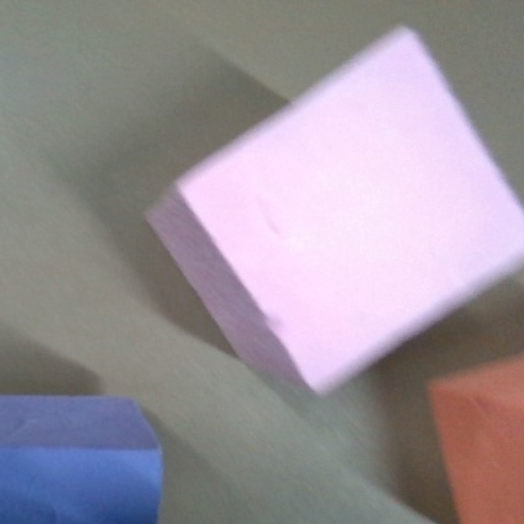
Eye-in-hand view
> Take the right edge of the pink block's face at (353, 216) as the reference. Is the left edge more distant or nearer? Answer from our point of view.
nearer
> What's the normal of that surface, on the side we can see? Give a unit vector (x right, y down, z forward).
x=0.32, y=-0.06, z=-0.95
